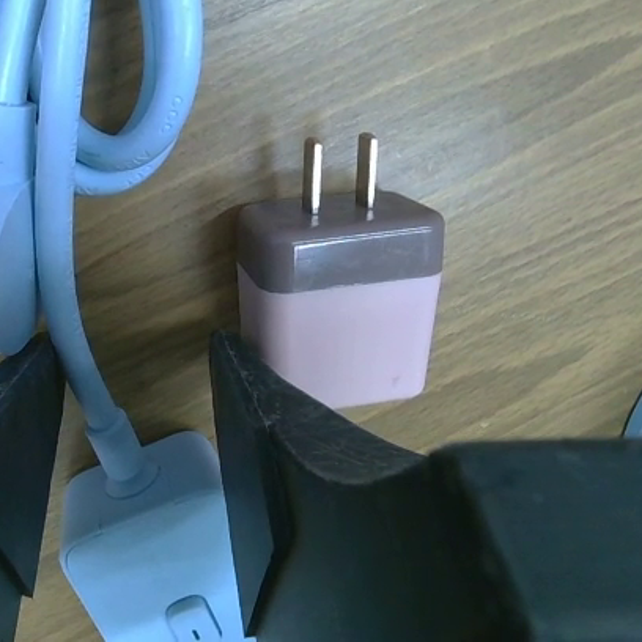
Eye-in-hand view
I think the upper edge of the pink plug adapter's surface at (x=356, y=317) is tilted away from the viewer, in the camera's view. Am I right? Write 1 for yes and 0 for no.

0

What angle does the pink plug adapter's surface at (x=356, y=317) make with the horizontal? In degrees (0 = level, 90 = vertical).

3°

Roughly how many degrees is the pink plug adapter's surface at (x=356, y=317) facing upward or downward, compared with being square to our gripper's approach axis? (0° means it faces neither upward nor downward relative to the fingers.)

31° up

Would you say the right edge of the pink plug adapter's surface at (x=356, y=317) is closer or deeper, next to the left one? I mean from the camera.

deeper

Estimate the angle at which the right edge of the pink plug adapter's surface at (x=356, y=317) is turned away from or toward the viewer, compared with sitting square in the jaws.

6° away

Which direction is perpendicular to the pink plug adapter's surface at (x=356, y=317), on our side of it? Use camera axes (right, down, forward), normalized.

[0.33, 0.41, -0.85]

